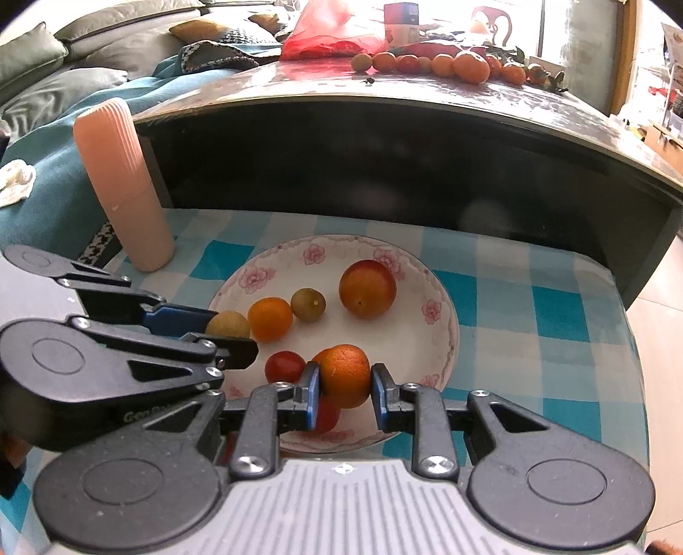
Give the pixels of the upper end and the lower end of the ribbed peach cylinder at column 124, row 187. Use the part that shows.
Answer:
column 98, row 104 and column 160, row 267
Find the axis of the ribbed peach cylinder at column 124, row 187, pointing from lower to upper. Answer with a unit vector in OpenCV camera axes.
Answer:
[0.01, -0.70, -0.71]
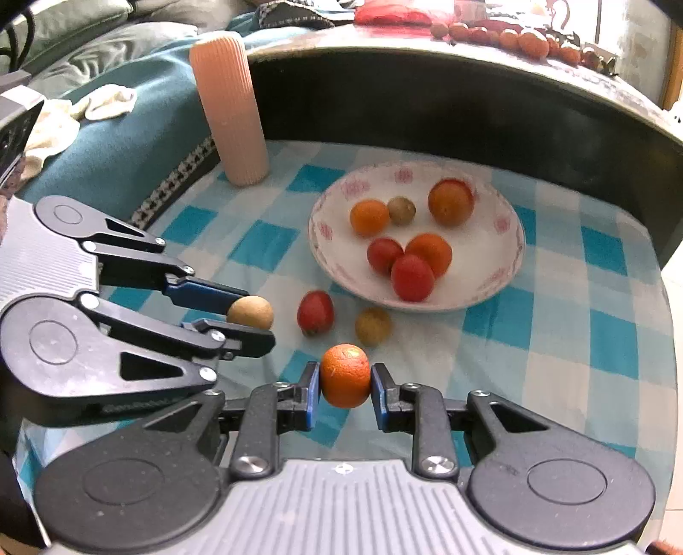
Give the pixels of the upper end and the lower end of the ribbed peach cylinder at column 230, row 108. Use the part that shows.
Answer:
column 213, row 32 and column 250, row 185
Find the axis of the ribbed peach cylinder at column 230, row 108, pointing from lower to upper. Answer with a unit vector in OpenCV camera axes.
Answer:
[-0.05, -0.62, -0.78]
